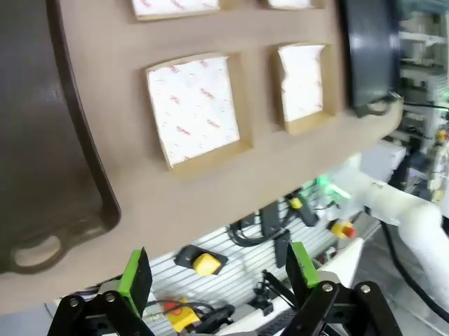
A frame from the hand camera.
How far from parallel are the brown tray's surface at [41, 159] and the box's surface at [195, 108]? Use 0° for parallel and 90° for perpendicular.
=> 2 degrees
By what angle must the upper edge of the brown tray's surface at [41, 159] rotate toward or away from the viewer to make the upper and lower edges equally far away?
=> turn it 18 degrees away from the viewer
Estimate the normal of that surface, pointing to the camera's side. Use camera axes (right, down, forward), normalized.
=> x=0.48, y=0.33, z=-0.81
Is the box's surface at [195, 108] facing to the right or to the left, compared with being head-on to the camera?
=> to the right
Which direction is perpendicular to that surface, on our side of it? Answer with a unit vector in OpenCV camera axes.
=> x=0.51, y=0.32, z=-0.80
